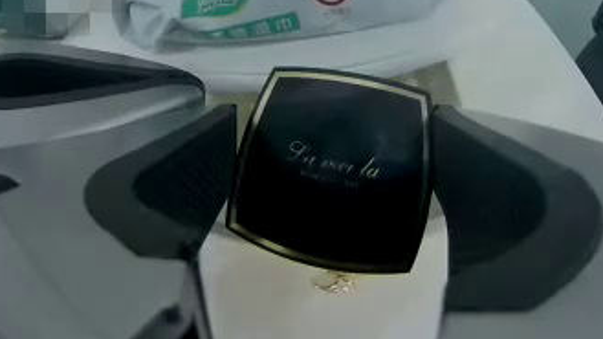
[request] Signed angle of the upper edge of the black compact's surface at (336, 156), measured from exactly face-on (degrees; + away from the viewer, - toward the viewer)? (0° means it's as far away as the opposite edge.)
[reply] -2
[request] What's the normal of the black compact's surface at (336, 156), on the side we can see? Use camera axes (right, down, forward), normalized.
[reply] [-0.14, 0.08, -0.99]
